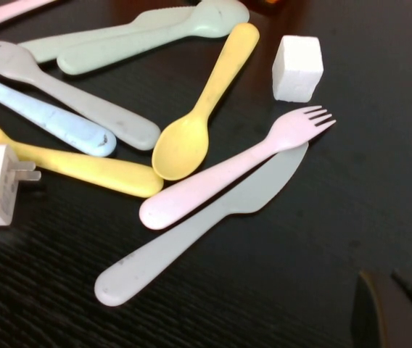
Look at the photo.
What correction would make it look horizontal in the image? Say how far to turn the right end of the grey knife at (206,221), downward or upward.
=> Turn it 34 deg down.
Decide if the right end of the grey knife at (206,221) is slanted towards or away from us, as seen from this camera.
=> Away.
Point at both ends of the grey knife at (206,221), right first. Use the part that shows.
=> (311,149) and (96,296)
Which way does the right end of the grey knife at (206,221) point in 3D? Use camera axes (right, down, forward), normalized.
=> (0.79, -0.50, 0.37)
